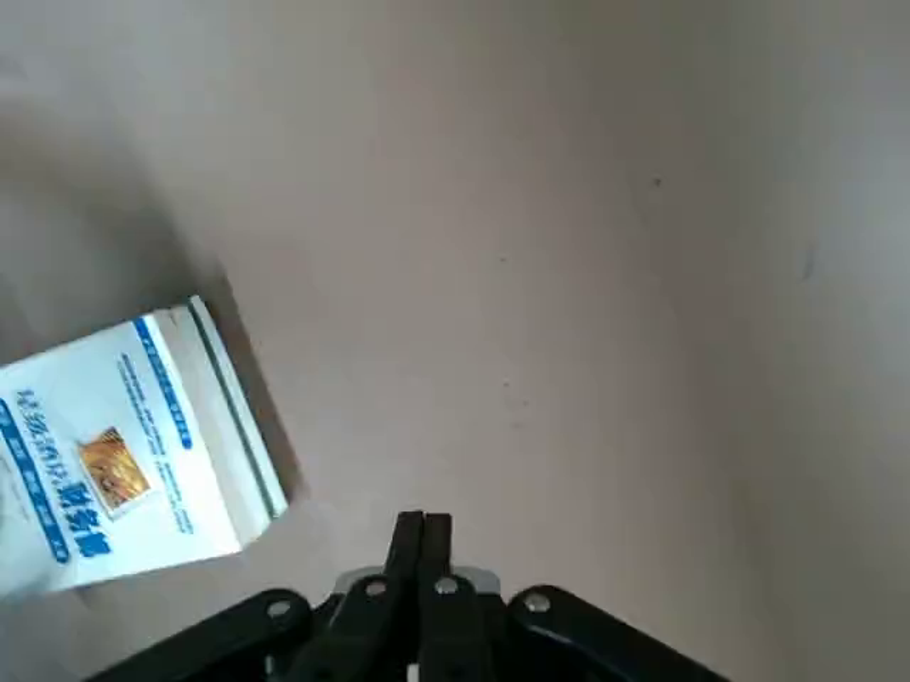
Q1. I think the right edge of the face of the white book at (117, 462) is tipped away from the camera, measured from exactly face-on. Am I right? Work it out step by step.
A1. Normal (right, down, forward): [-0.18, 0.13, -0.98]
Result: nope

